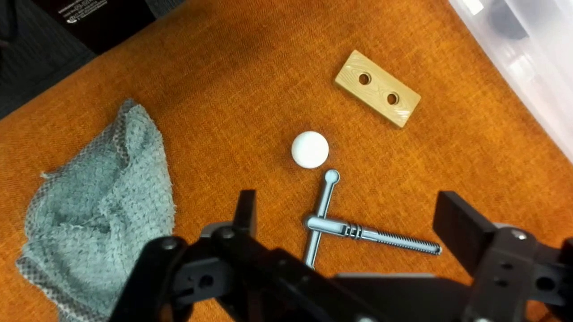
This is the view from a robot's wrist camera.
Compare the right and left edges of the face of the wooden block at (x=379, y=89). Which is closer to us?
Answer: Left
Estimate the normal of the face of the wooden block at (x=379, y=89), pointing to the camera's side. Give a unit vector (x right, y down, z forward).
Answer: x=0.12, y=-0.01, z=-0.99
